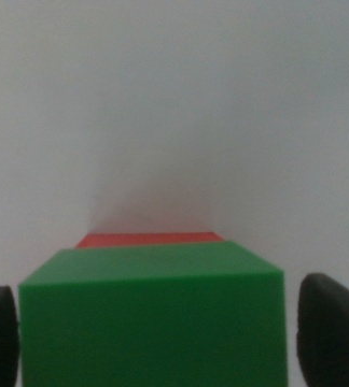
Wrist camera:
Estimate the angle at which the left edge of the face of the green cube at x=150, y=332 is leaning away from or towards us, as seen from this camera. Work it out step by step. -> Normal (right, down, forward): [0.09, -0.05, -0.99]
Result: 2 deg towards us.
